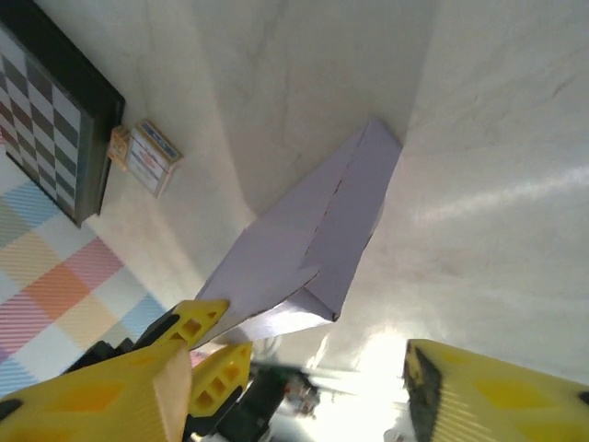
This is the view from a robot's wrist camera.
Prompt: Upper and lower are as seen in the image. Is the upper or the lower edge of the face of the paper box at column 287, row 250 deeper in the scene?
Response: upper

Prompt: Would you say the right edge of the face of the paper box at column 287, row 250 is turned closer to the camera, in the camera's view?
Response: yes

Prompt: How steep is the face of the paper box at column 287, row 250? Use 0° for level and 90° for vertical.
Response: 76°

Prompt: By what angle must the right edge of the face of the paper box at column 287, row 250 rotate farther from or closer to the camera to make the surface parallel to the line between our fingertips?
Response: turn it farther from the camera by 51°

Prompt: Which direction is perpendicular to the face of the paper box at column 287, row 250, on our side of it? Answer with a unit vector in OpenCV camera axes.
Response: [-0.79, -0.57, -0.23]

